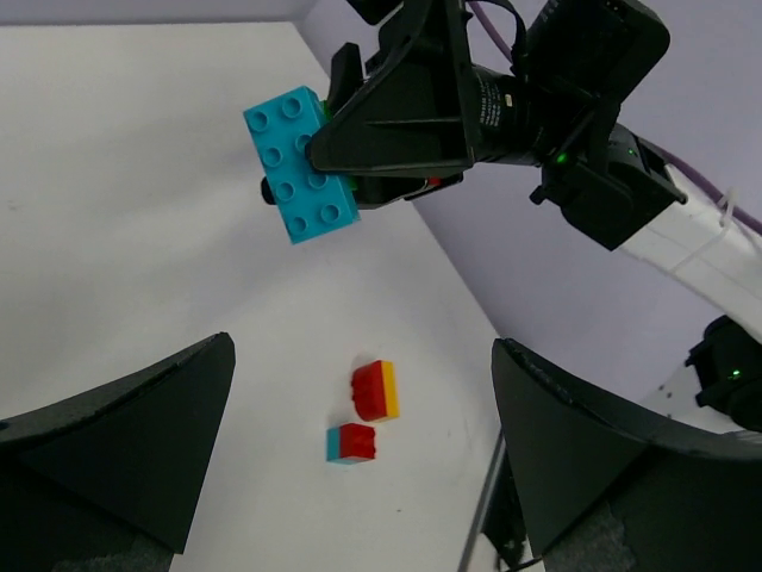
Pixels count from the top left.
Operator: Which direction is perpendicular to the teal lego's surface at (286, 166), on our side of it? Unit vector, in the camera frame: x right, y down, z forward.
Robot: [-0.15, 0.15, -0.98]
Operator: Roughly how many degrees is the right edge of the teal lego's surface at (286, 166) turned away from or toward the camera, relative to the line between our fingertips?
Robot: 8 deg toward the camera
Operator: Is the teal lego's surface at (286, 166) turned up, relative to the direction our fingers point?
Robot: yep
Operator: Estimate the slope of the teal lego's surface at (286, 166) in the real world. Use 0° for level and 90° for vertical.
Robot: 66 deg
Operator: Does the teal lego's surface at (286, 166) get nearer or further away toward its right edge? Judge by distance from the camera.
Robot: nearer
